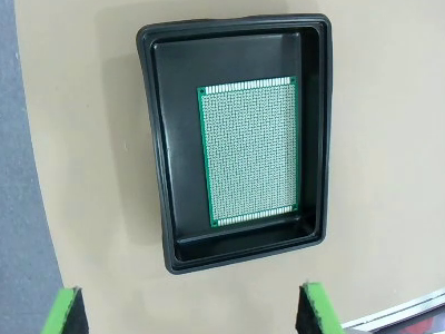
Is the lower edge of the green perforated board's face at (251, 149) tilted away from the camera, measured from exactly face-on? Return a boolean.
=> true
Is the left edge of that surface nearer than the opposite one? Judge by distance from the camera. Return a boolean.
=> true
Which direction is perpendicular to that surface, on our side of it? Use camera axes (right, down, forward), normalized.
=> (0.26, 0.36, -0.89)
